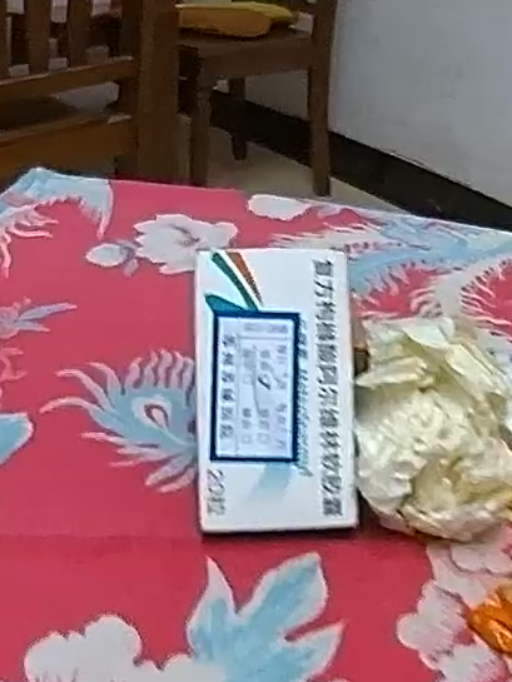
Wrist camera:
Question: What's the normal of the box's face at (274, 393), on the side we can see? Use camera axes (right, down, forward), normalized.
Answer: [0.08, -0.15, -0.98]

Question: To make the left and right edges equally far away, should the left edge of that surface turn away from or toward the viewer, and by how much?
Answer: turn it 6 degrees away from the viewer

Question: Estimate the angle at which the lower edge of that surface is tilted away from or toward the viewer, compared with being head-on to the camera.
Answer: 5 degrees toward the viewer

